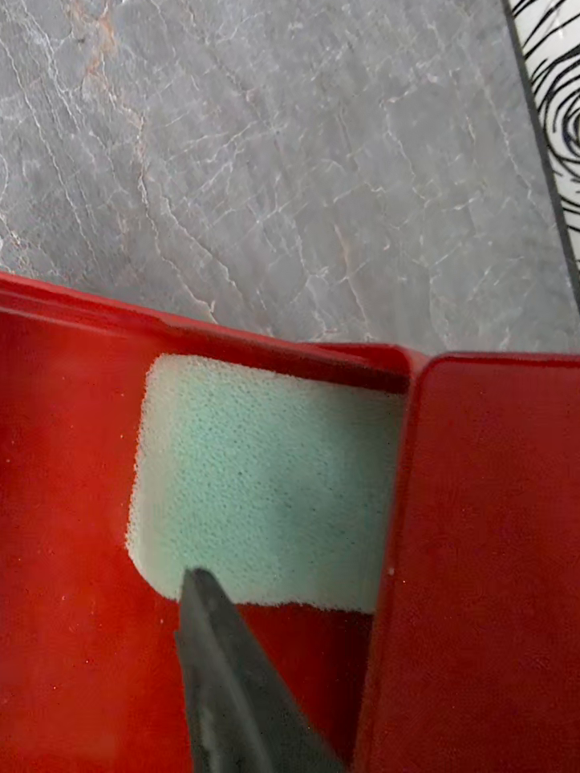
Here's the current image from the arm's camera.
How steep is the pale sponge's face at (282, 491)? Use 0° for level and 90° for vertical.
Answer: 4 degrees
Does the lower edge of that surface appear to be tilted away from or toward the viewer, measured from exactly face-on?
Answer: Away from the viewer
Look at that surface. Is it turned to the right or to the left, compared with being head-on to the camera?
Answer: To the right
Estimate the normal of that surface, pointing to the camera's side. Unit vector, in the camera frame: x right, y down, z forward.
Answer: (0.52, 0.09, -0.85)
